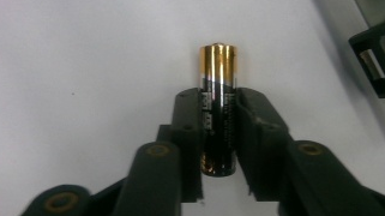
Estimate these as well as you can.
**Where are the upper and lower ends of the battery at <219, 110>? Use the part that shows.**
<218, 43> and <219, 175>

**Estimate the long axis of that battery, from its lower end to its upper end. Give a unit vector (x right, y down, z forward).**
x=-0.02, y=-1.00, z=-0.10

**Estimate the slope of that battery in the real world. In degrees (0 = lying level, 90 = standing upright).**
1°

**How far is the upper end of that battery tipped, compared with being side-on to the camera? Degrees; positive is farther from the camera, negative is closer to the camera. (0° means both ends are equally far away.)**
-6

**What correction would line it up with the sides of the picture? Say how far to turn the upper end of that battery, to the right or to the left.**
0°

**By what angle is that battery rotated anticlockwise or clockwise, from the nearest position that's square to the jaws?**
1° anticlockwise

